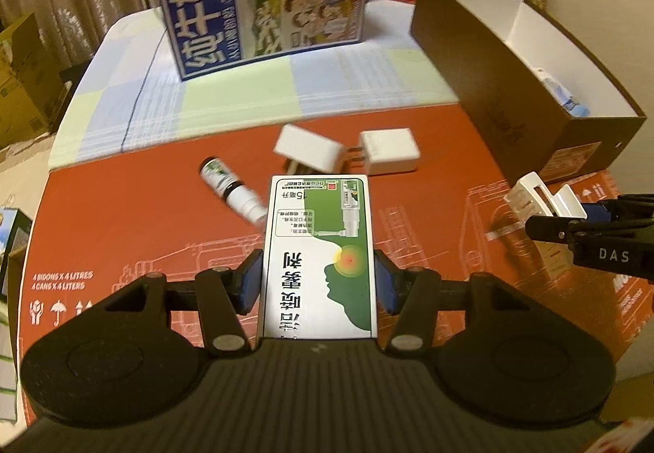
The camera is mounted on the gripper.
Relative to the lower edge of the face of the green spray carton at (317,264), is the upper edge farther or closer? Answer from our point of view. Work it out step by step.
Normal (right, down, forward): [0.00, -0.44, -0.90]
Result: Farther
